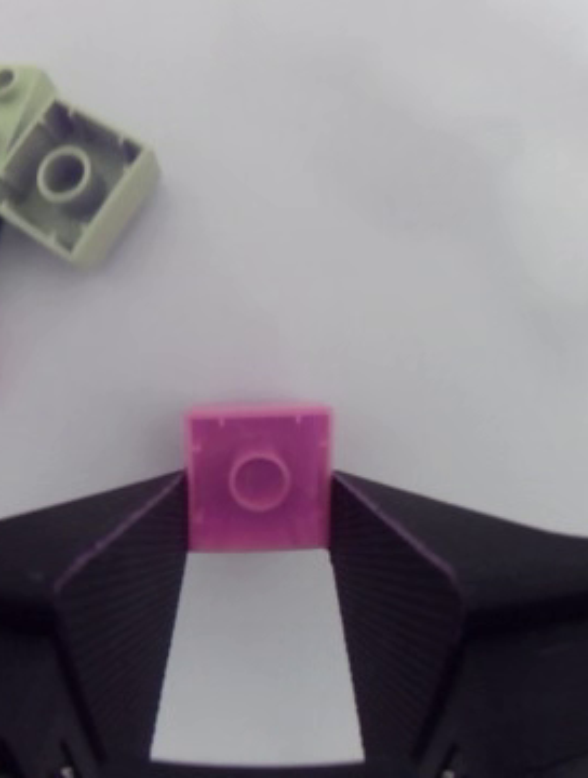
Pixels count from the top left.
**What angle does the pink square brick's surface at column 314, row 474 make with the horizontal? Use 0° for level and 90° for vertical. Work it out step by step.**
Normal (right, down, forward): x=0.12, y=0.06, z=-0.99
Up: x=0.12, y=0.06, z=-0.99
Result: 0°

